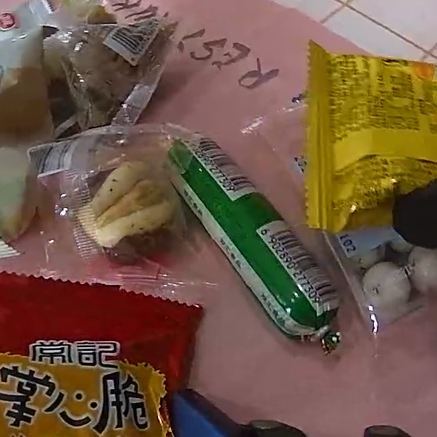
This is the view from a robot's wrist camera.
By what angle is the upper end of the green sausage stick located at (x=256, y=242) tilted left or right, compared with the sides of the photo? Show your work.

Ends: upper (x=175, y=139); lower (x=332, y=348)
Result: left by 37 deg

